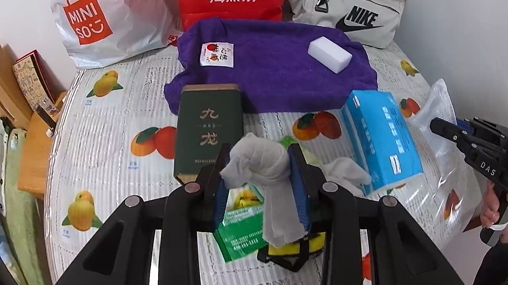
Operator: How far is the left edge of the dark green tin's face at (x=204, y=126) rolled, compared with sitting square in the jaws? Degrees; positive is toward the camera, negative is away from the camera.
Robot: 5
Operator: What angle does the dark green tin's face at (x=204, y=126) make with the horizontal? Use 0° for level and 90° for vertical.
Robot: 0 degrees.
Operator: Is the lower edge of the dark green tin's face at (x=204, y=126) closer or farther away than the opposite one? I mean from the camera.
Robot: Closer.
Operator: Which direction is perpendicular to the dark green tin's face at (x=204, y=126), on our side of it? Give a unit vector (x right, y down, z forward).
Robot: [0.08, -0.43, -0.90]
